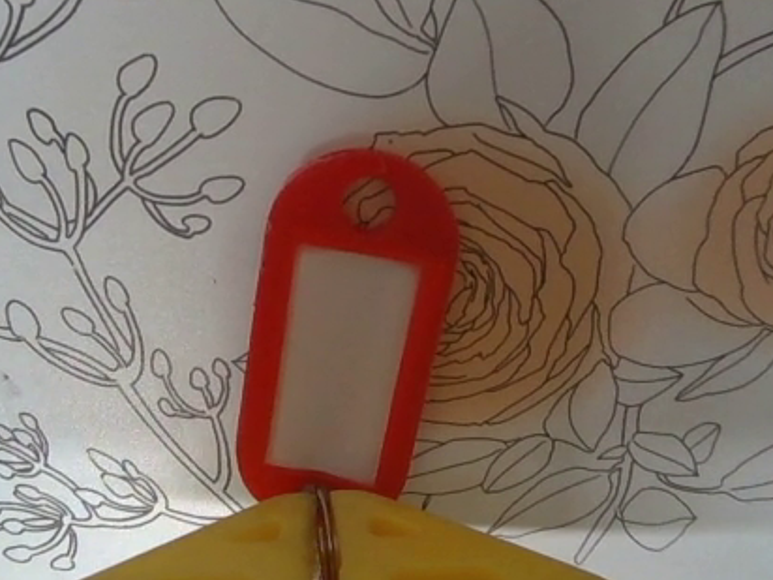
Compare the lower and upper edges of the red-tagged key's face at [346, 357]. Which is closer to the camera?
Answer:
Upper.
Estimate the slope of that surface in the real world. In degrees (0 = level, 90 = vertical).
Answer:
1°.
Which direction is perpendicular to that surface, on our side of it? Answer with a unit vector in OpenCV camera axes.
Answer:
[-0.01, 0.36, -0.93]
